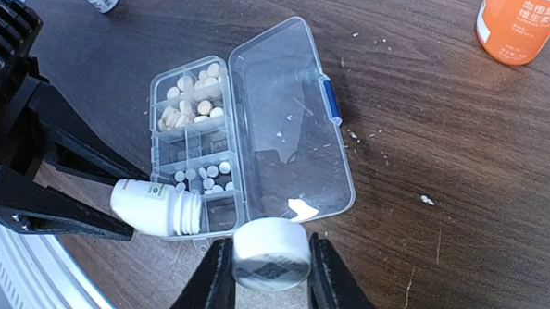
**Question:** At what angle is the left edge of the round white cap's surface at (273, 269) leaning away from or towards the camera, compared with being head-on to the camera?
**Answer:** 6 degrees towards the camera

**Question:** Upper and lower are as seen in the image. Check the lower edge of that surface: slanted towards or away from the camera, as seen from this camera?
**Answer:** away from the camera

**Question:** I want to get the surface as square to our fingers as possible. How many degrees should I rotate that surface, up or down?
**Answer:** turn it 2 degrees down

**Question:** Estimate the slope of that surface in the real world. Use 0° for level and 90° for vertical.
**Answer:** 52 degrees

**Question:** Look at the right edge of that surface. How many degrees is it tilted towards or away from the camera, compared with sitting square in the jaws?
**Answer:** 3 degrees away from the camera

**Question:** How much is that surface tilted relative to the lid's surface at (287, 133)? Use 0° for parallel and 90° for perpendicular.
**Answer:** 52 degrees

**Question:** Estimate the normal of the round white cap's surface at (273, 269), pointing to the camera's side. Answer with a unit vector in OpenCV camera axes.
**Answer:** x=0.07, y=0.57, z=-0.82

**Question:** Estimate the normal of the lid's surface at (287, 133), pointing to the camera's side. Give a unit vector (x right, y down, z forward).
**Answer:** x=-0.29, y=-0.22, z=-0.93

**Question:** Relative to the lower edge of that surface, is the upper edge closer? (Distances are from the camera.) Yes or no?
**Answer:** no

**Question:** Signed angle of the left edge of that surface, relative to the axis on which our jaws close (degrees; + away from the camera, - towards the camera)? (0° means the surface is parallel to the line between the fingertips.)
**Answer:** 17

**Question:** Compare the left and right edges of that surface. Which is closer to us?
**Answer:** the right edge

